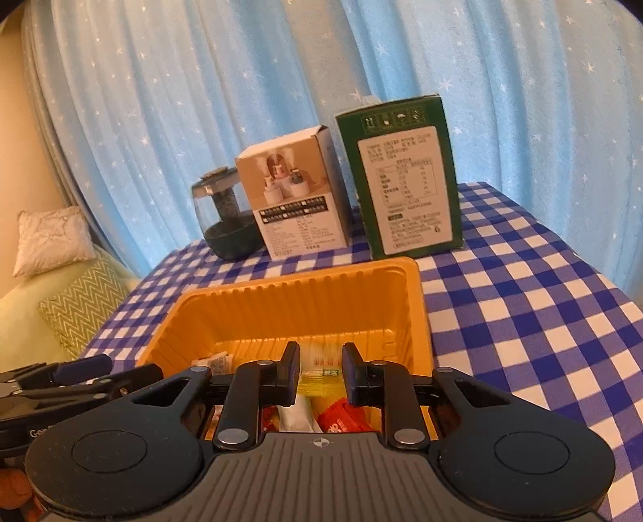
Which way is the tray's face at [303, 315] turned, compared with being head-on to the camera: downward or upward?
Down

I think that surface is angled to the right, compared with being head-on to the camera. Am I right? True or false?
False

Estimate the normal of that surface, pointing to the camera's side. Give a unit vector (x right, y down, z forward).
(-0.22, 0.35, -0.91)

